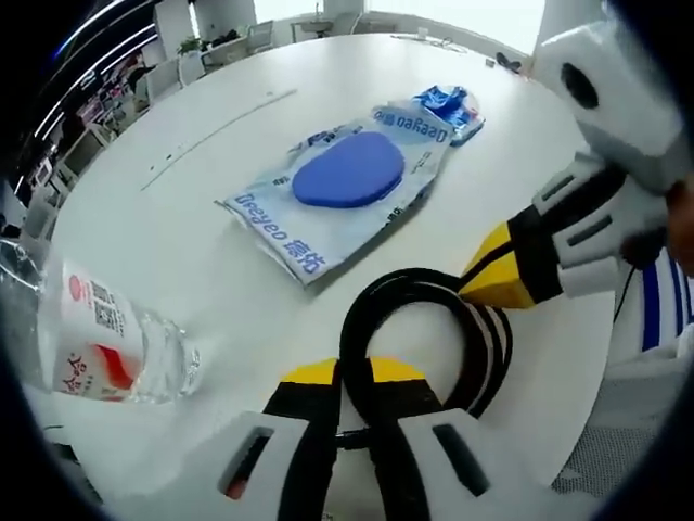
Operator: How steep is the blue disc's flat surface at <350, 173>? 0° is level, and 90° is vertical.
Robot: 1 degree
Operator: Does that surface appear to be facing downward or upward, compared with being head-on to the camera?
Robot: upward
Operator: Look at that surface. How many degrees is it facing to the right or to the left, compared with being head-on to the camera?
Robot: 1 degree to the left
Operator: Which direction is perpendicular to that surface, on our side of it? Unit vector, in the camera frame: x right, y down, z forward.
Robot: (-0.03, -0.45, -0.89)
